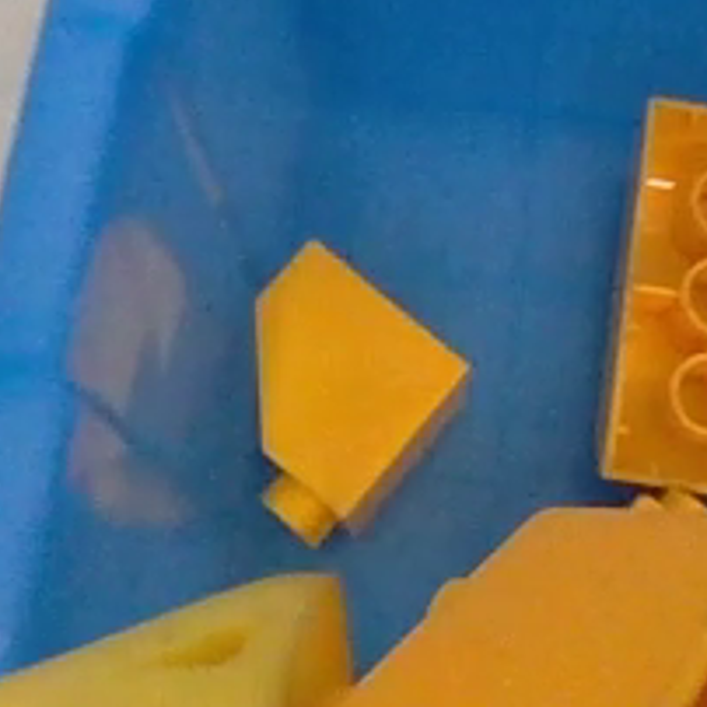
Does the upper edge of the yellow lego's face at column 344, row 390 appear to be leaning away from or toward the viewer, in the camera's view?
Away from the viewer
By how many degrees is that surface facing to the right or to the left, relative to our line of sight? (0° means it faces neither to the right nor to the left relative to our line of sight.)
To the left by 4 deg
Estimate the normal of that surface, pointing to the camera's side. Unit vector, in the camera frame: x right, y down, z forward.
[-0.06, -0.19, -0.98]
